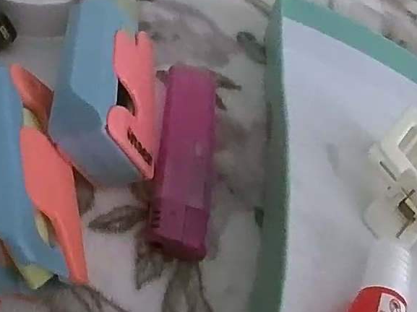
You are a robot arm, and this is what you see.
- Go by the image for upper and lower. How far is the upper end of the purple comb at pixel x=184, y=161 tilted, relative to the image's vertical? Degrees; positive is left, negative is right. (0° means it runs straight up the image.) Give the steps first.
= Ends: upper x=188, y=65; lower x=174, y=258
Result: -4
